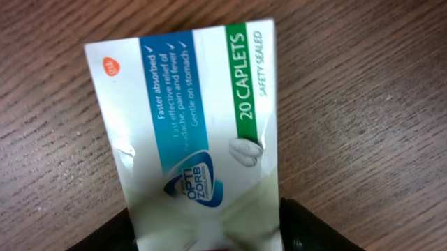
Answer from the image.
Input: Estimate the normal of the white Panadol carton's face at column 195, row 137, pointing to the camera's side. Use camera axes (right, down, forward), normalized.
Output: (0.03, 0.26, -0.96)
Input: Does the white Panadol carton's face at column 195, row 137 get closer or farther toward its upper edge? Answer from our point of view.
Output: closer
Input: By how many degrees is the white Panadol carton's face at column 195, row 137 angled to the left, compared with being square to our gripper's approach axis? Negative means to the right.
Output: -2
